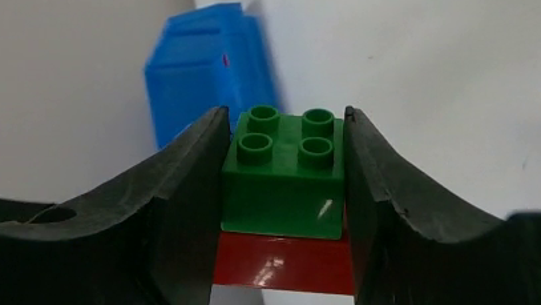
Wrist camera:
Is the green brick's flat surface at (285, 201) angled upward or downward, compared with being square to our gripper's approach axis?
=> upward
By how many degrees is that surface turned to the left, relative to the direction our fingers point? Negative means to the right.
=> 3
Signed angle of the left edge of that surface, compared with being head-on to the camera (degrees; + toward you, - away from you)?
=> -6
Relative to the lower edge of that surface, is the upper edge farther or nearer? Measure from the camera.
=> nearer
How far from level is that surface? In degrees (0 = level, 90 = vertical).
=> 57°
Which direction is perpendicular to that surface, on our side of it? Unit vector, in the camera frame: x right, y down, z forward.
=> x=-0.11, y=0.47, z=-0.87
